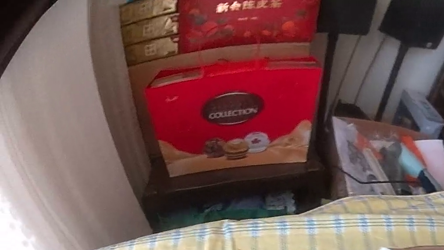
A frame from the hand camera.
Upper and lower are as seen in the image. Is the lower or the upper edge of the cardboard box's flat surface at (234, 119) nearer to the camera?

upper

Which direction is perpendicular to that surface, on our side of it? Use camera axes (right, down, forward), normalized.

x=-0.02, y=0.53, z=-0.85

